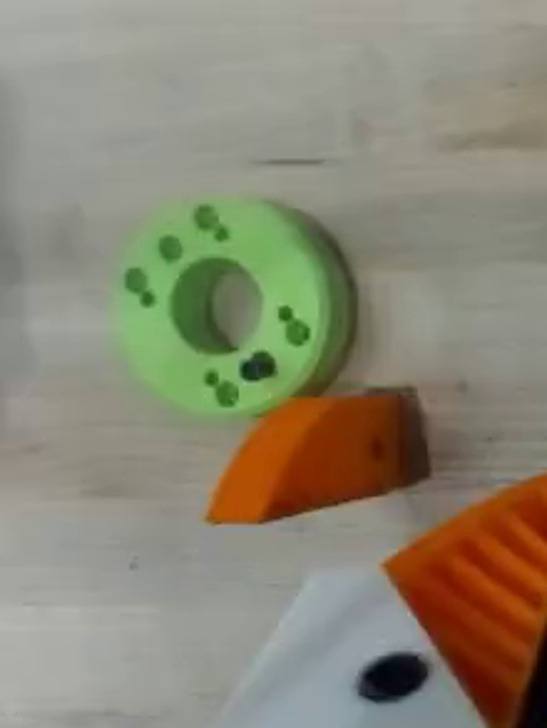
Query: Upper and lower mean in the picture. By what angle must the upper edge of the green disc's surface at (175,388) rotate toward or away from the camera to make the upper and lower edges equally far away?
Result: Turn it 1° away from the camera.
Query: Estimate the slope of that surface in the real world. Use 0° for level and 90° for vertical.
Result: 0°.
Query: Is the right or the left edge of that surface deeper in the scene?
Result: The left edge.
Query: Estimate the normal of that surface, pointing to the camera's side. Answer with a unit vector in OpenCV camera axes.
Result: [-0.57, -0.01, -0.82]
